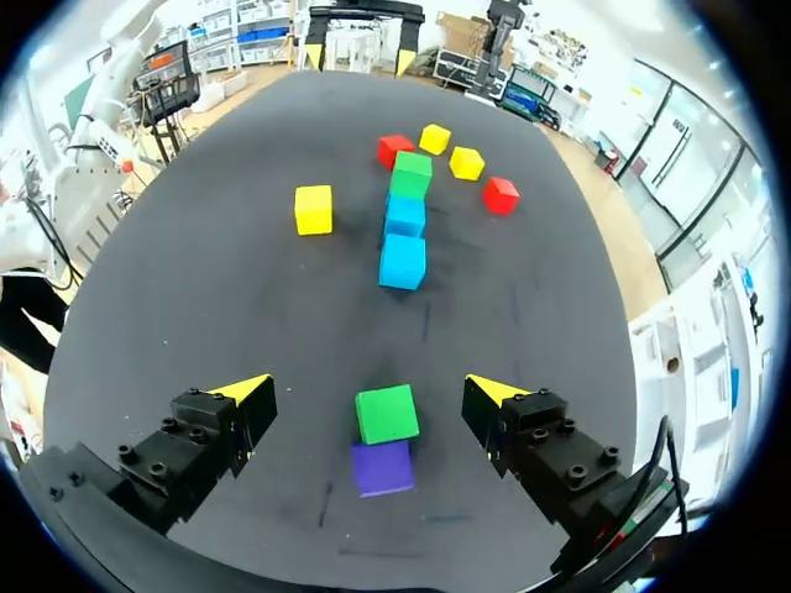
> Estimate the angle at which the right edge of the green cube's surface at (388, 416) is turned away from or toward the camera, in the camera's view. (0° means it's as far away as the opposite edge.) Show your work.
Normal (right, down, forward): (0.19, -0.46, -0.87)
Result: Away by 10 deg
